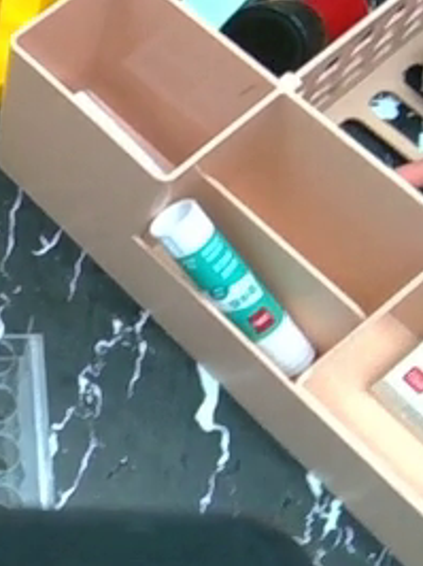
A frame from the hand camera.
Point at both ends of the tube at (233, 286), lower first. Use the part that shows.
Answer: (305, 368) and (164, 208)
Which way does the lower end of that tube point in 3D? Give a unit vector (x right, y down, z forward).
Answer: (0.57, 0.68, 0.46)
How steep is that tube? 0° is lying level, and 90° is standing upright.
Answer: 31 deg
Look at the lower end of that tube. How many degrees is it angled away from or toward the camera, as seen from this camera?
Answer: Away by 29 deg
